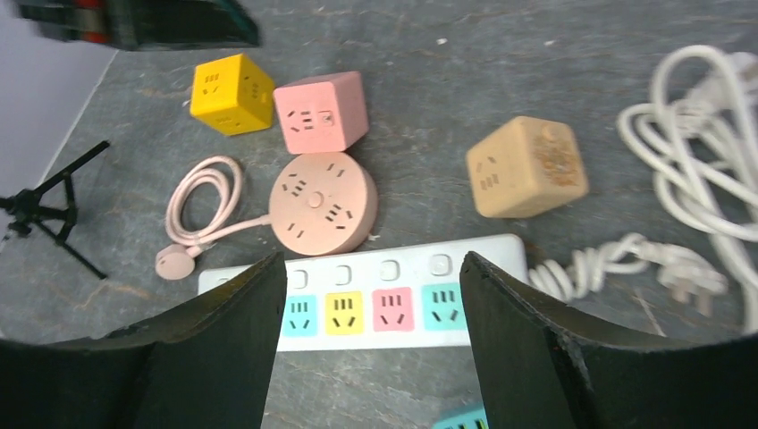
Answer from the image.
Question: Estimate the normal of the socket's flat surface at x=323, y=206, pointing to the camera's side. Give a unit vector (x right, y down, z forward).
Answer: x=-0.35, y=-0.23, z=-0.91

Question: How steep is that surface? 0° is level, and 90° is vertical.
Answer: 0 degrees

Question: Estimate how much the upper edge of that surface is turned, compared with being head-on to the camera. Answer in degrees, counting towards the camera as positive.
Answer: -16

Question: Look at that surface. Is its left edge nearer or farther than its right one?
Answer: Farther

